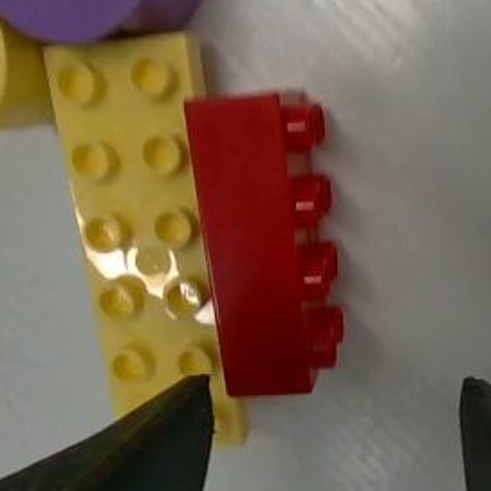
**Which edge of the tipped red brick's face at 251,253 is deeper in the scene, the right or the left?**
The left edge.

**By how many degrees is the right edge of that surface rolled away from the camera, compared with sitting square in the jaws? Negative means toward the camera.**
-4

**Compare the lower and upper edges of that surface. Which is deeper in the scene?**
The lower edge.

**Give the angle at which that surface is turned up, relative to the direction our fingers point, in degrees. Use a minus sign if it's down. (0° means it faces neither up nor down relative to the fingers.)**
32

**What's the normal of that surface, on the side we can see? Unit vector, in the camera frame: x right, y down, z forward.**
(-0.24, 0.23, -0.94)

